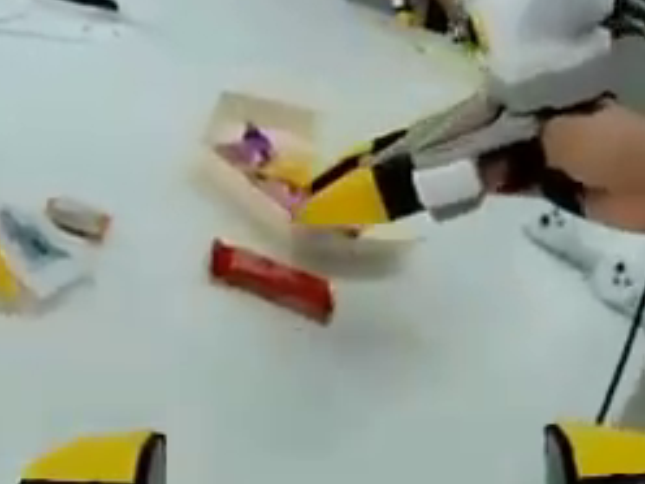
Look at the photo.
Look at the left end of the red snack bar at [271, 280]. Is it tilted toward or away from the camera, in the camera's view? Toward.
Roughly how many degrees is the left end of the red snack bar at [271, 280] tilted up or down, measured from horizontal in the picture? 21 deg up.
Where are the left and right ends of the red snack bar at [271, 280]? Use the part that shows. [208, 254] and [336, 304]
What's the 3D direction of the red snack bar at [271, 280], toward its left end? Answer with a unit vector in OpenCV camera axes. (-0.88, -0.37, -0.29)
